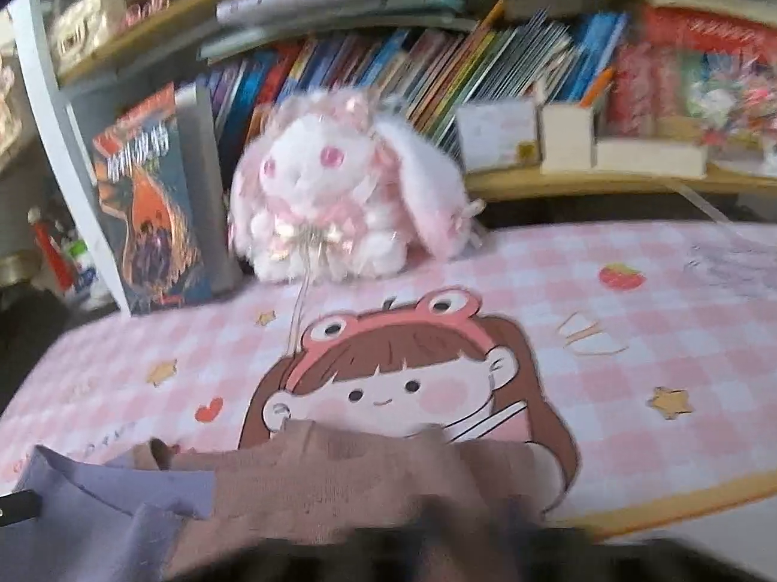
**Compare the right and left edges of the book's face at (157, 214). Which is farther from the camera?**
left

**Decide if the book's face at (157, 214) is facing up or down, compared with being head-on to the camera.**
down

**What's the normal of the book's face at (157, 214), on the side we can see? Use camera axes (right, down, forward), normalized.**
[-0.38, 0.32, -0.87]

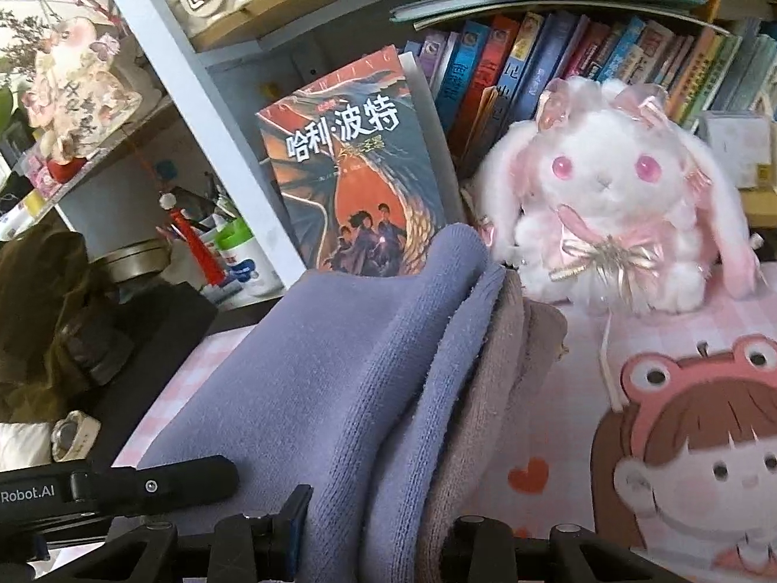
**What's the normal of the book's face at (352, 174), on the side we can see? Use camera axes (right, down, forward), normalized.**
[-0.54, 0.36, -0.77]

